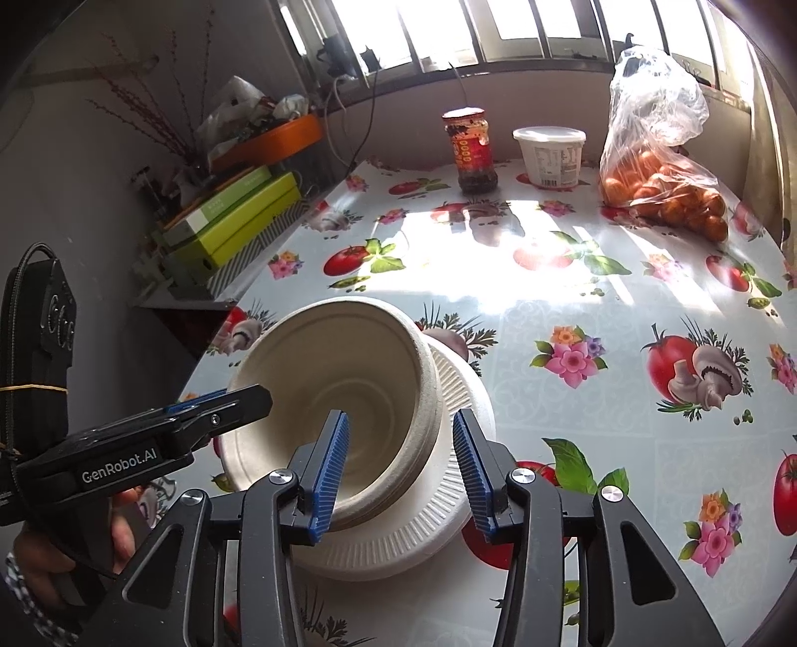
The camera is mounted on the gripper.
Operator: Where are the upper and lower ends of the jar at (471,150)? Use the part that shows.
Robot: (462,108) and (479,193)
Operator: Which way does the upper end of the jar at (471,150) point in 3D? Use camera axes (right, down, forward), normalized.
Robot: [-0.26, -0.70, -0.67]
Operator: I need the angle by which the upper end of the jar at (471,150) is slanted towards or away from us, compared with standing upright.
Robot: 0 deg.
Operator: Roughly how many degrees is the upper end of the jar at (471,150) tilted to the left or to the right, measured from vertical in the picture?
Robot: 11 deg to the left.
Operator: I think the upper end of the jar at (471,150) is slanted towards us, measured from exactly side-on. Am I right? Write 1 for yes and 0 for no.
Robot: 1
